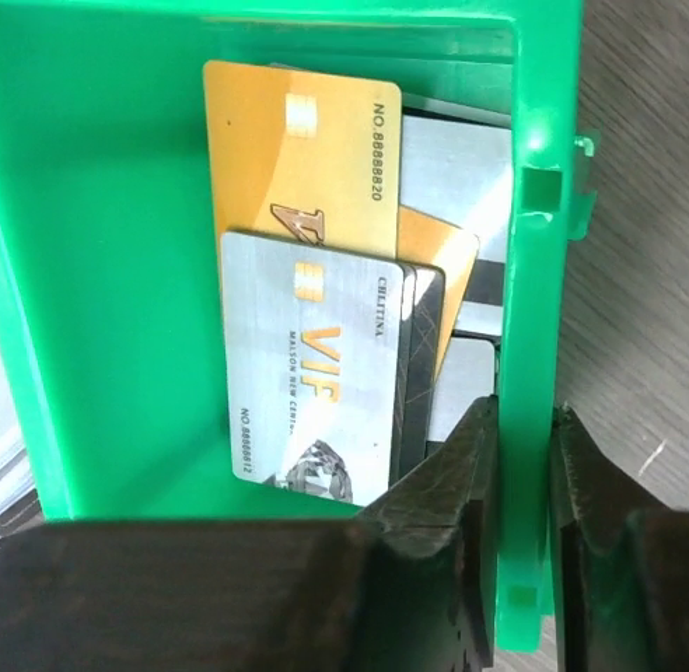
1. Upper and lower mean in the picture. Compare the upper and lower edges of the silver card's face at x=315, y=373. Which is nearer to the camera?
The upper edge
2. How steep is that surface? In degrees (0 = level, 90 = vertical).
1°
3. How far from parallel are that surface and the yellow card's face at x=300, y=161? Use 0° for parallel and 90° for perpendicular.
1°
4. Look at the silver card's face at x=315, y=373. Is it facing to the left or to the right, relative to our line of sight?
To the left
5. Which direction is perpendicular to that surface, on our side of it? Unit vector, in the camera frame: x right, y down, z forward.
x=-0.40, y=0.33, z=-0.86
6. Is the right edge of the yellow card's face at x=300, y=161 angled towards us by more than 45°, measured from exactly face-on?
No
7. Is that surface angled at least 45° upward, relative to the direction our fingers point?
No
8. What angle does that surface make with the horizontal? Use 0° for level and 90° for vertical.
0°
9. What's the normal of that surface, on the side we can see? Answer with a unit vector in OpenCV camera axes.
x=-0.40, y=0.33, z=-0.85
